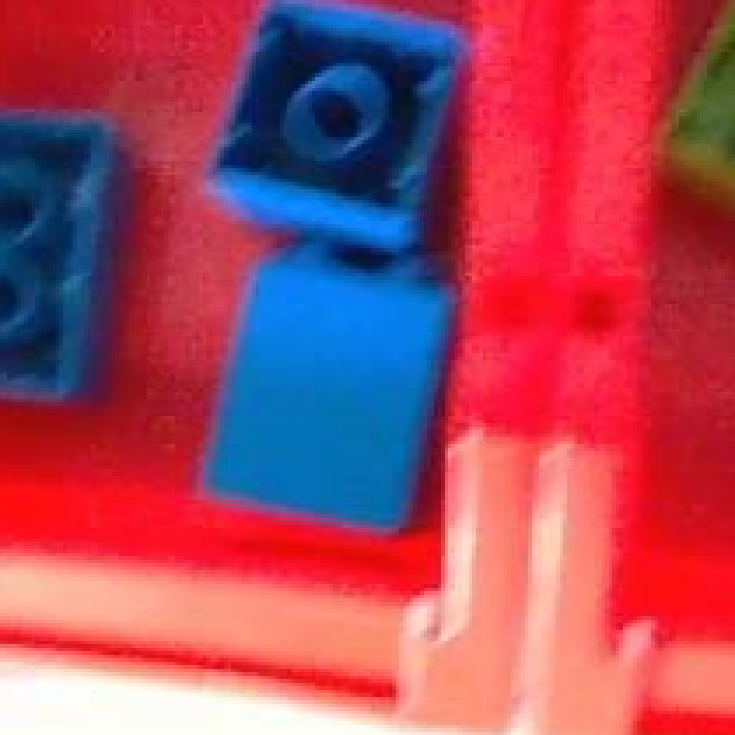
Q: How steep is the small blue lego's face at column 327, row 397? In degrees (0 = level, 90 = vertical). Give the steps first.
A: Normal (right, down, forward): x=-0.14, y=-0.14, z=-0.98
Up: x=-0.14, y=-0.12, z=-0.98
Result: 1°
